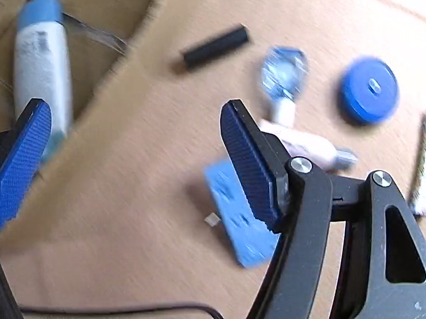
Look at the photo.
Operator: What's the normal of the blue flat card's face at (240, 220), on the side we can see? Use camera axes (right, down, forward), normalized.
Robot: x=0.01, y=0.18, z=-0.98
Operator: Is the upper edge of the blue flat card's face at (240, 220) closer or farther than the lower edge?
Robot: closer
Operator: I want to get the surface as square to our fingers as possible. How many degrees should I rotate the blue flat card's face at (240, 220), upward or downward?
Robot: turn it 30° down
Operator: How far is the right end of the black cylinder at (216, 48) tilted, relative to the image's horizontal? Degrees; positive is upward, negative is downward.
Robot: 26
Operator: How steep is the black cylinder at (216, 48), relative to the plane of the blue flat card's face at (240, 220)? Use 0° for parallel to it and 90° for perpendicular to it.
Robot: 6°
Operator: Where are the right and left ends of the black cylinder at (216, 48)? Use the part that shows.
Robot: (249, 31) and (182, 64)
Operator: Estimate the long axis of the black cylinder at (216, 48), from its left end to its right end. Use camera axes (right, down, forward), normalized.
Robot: x=0.91, y=-0.42, z=0.04
